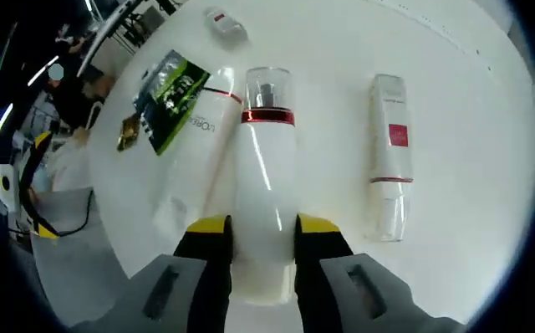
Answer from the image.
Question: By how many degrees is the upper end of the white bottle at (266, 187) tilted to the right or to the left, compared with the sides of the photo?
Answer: 1 degree right.

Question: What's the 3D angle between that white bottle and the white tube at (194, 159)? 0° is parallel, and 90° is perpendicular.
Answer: 26 degrees.

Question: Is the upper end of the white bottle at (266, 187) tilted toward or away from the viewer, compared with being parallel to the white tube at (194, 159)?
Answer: Away.

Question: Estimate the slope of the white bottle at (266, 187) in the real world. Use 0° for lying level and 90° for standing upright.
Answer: 1 degree.

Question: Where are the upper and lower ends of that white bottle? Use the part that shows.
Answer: (268, 68) and (262, 304)

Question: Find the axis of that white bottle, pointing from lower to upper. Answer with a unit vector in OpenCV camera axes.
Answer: (0.02, -0.99, 0.15)

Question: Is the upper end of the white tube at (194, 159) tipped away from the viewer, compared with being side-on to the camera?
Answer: No.

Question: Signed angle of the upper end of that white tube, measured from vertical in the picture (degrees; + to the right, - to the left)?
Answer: 20

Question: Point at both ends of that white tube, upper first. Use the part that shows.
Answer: (233, 70) and (167, 252)

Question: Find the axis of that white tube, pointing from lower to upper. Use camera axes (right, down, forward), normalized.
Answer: (0.39, -0.92, -0.10)

